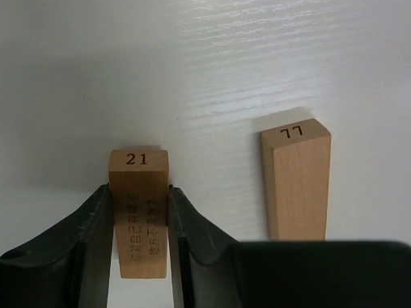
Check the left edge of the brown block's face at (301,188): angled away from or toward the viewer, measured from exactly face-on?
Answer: toward
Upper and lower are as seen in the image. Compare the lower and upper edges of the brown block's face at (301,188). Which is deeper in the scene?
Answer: lower
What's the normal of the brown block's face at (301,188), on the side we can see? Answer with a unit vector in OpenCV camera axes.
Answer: [0.18, 0.54, -0.82]
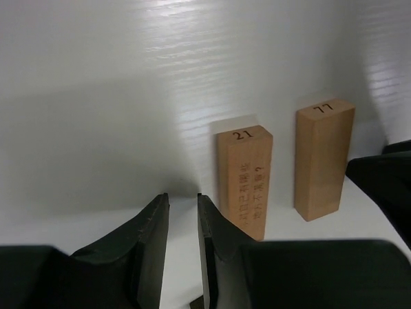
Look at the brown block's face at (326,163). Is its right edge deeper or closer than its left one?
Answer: deeper
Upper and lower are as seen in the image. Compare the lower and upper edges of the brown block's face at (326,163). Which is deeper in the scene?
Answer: lower
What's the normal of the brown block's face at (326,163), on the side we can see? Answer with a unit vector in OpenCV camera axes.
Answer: [0.30, 0.49, -0.82]
